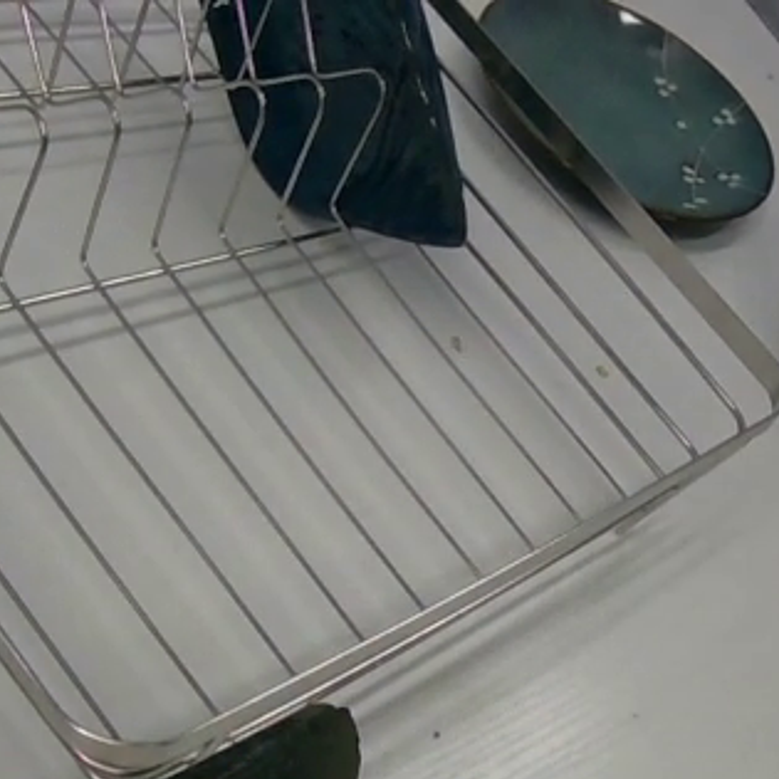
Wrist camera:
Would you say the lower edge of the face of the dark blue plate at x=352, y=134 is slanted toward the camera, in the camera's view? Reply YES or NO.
NO
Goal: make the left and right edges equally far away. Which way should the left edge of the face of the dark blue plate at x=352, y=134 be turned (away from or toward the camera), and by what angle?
turn it toward the camera by 52 deg
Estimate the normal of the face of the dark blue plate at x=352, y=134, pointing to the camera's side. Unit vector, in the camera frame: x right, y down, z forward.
[-0.76, 0.26, -0.59]
